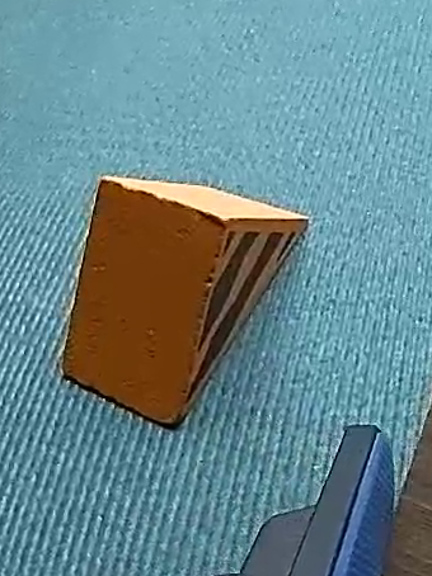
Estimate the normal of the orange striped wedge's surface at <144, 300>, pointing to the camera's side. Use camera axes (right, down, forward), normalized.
x=-0.43, y=0.06, z=-0.90
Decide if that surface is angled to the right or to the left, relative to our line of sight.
To the left
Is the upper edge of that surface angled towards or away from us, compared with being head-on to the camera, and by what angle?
Towards us by 5 degrees
